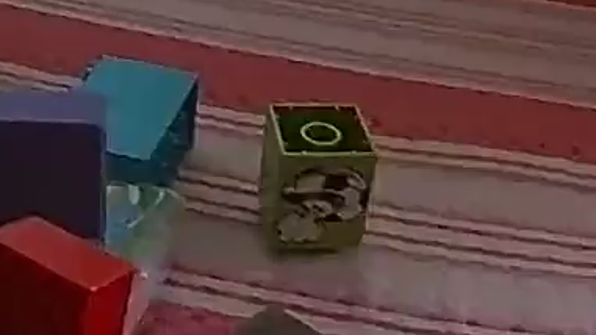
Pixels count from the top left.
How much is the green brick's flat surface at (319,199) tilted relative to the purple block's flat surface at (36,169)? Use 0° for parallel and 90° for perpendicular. 2 degrees
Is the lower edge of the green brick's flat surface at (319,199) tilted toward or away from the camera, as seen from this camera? away from the camera
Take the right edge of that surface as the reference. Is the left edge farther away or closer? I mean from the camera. closer
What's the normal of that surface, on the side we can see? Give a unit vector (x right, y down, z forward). (0.13, 0.56, -0.82)
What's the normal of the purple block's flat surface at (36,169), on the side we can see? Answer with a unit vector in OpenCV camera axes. (0.14, 0.53, -0.84)
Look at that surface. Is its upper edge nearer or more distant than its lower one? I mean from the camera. nearer
